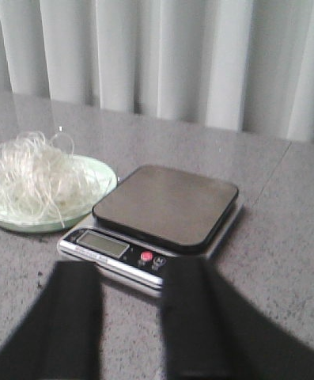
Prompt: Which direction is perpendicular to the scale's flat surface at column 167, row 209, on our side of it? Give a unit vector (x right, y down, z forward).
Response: (0.00, -0.85, -0.52)

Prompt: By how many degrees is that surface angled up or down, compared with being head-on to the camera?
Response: 56° up

